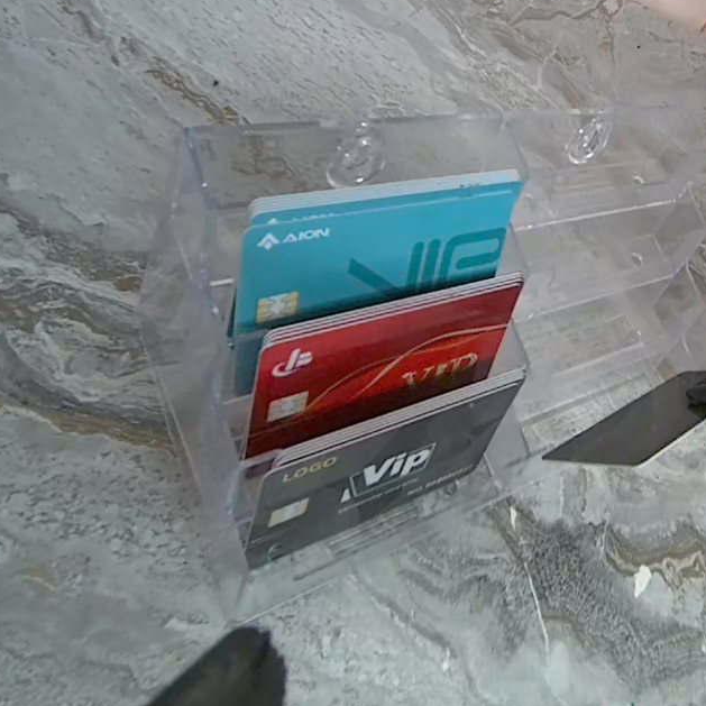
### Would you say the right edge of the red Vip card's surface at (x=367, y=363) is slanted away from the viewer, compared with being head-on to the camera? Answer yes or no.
yes

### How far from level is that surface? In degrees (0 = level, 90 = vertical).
66°

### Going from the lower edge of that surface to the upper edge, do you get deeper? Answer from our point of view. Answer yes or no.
no

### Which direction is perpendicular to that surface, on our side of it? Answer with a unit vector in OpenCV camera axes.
x=0.42, y=0.65, z=-0.63

